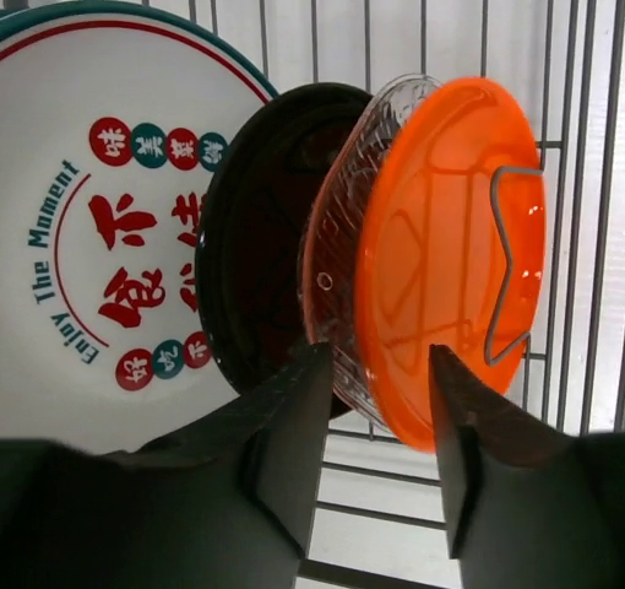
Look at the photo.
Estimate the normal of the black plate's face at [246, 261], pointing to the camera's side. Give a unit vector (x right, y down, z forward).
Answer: (0.76, 0.13, -0.64)
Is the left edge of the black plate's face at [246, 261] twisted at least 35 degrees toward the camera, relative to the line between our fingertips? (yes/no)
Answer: Yes
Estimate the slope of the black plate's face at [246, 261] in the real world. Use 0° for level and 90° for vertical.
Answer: 74 degrees
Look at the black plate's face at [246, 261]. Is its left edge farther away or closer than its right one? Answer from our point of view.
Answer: Closer
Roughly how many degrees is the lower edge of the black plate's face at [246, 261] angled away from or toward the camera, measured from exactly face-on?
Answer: 7 degrees away
